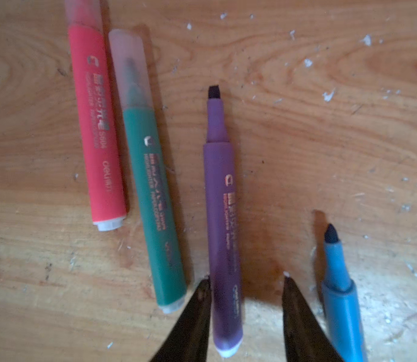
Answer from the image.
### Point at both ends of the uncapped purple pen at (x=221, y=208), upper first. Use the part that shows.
(x=213, y=85) and (x=229, y=357)

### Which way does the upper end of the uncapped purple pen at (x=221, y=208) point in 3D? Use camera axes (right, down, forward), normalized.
x=-0.06, y=-1.00, z=-0.03

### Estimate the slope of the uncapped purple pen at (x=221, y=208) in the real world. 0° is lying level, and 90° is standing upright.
3 degrees

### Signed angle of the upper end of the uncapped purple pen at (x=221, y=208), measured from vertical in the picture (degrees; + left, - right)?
3

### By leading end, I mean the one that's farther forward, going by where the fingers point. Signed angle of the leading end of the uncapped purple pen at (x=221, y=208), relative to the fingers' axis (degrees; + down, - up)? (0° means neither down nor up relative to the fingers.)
-64

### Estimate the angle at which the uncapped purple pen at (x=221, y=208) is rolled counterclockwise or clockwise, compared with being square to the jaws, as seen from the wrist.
counterclockwise by 4 degrees

